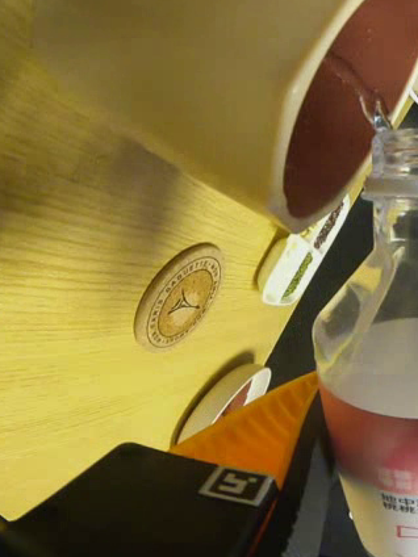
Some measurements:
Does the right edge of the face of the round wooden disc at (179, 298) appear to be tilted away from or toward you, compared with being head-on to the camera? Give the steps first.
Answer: Normal (right, down, forward): [0.79, 0.41, -0.46]
Result: Away.
